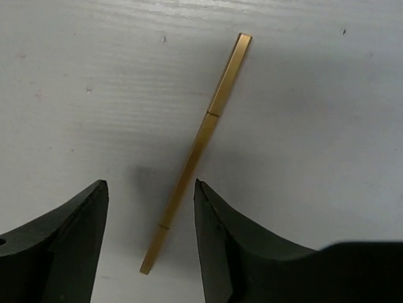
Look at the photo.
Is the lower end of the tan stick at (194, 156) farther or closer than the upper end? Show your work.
Ends: lower (142, 273); upper (247, 35)
Axis, upper to lower (right, down, forward): [-0.38, 0.86, 0.35]
Result: farther
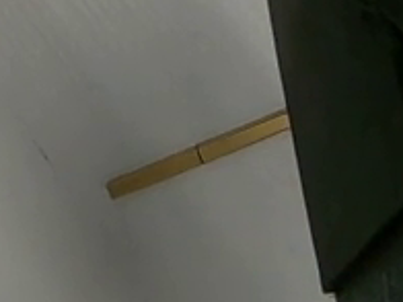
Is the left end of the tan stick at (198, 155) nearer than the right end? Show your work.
Ends: left (107, 192); right (289, 119)
Axis, right to left (right, down, forward): [-0.90, 0.36, 0.24]
Result: no
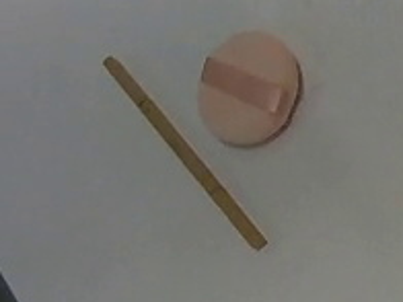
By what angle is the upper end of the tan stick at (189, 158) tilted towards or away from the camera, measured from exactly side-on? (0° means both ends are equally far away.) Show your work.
Ends: upper (107, 57); lower (262, 247)
Axis, lower to upper (right, down, forward): [-0.43, -0.59, 0.69]
Result: 44 degrees away from the camera
